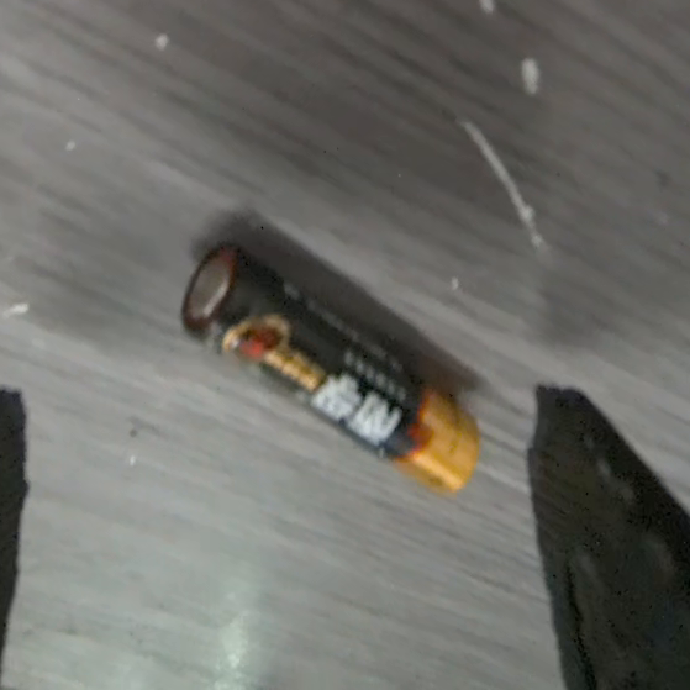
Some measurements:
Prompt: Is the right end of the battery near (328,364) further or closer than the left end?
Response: further

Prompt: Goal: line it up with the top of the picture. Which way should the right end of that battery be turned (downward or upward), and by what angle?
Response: turn it 36 degrees upward

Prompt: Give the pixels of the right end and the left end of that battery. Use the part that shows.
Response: (473,471) and (196,268)

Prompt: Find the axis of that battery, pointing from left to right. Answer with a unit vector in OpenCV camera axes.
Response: [0.68, 0.43, 0.59]

